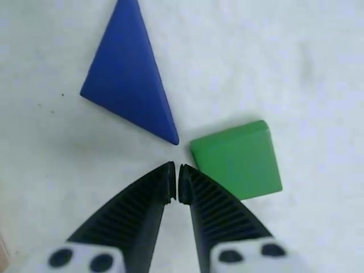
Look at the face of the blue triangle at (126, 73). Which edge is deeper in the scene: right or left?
Left.
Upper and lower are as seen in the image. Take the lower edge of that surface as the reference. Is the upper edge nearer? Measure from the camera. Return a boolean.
True
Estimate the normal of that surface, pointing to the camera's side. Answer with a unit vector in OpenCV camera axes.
(-0.11, 0.37, -0.92)
